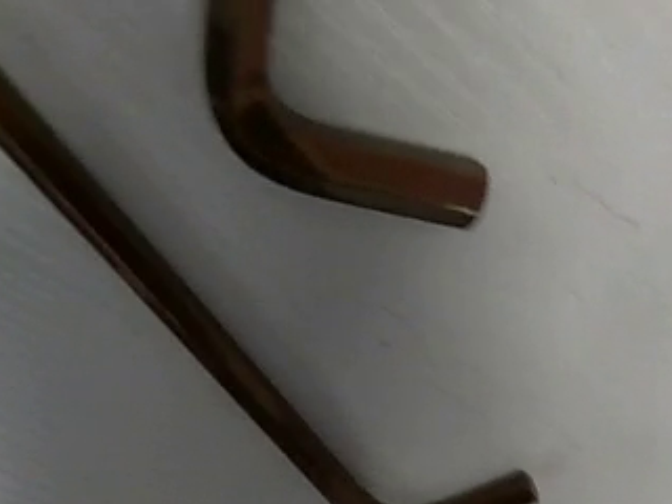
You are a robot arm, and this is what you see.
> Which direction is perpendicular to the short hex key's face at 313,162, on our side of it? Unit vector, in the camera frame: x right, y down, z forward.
[0.08, 0.47, -0.88]
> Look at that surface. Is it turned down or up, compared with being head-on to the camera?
down
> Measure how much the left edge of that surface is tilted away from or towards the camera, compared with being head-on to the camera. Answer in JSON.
{"direction": "towards", "degrees": 4}
